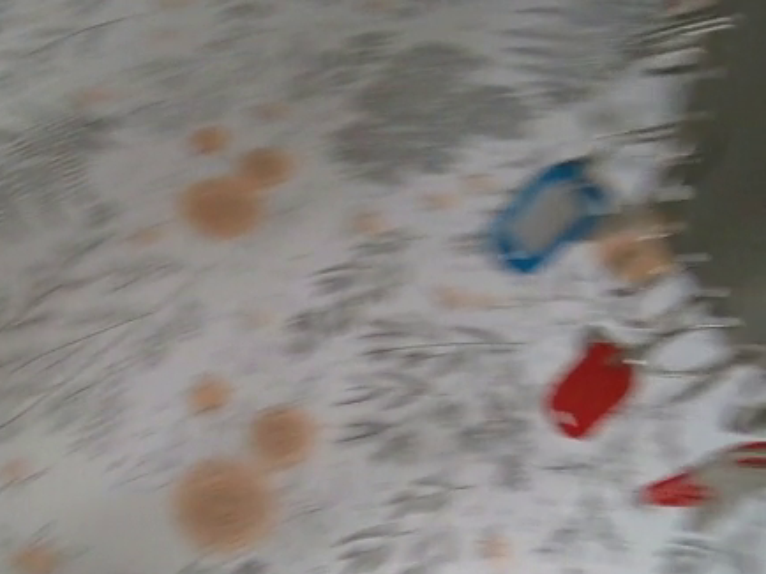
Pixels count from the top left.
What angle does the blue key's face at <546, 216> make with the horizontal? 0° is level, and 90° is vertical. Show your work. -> Normal (right, down, forward): (0.22, -0.65, -0.72)
Up: (0.22, -0.65, -0.72)
Result: 0 degrees.
